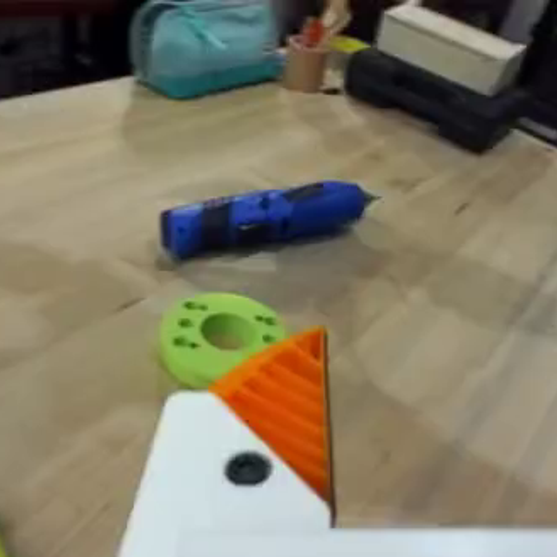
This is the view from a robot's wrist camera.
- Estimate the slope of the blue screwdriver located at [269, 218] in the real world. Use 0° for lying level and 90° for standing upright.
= 2°.
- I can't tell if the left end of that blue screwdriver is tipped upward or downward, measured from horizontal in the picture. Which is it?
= Downward.
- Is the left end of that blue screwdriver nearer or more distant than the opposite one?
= Nearer.
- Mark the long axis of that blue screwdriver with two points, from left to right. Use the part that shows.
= [160, 238] and [375, 198]
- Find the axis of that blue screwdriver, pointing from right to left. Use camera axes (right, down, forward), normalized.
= x=-0.85, y=0.21, z=-0.49
